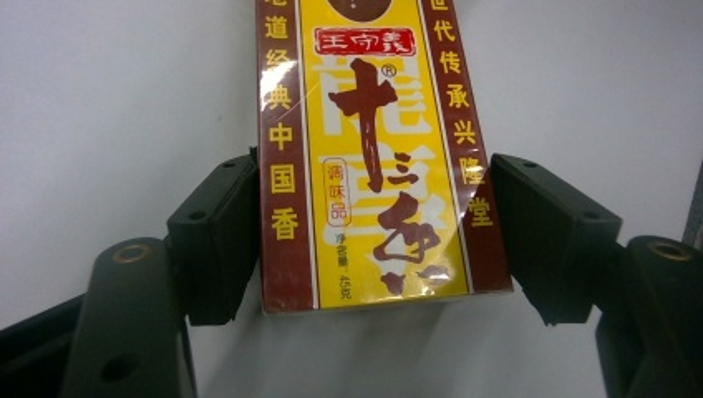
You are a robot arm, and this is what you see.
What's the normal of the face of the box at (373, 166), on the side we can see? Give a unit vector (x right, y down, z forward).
(0.14, -0.28, -0.95)
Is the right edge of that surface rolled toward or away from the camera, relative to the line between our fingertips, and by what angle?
away from the camera by 8°
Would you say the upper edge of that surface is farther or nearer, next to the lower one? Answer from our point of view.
farther
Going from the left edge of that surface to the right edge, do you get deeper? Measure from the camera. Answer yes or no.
yes
